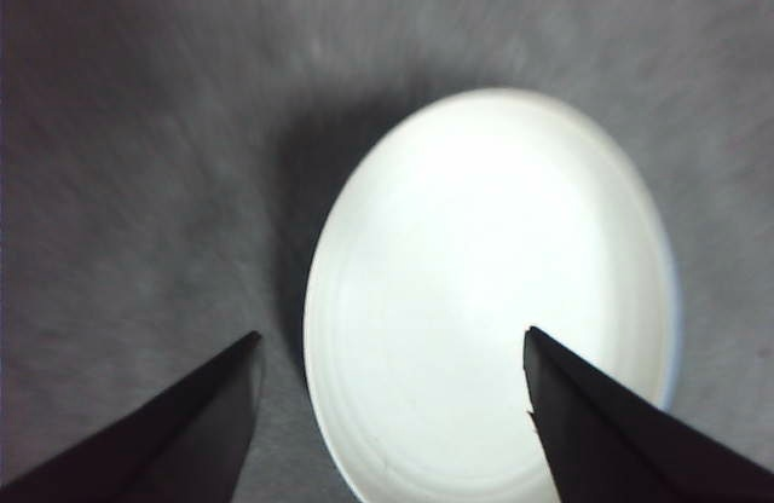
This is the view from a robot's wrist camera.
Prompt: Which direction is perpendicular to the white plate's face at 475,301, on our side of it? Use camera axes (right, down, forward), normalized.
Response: [0.37, -0.02, -0.93]

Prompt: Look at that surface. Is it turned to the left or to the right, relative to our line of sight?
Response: right

